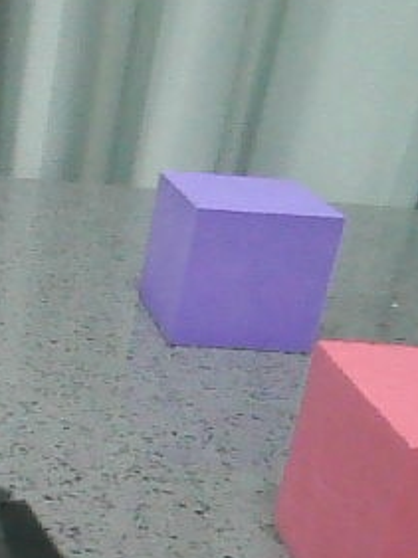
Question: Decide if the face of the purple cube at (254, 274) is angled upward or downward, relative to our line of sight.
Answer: Down

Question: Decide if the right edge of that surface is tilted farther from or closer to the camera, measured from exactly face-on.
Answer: Farther

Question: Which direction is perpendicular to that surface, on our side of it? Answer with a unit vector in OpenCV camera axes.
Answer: x=0.26, y=0.36, z=-0.89

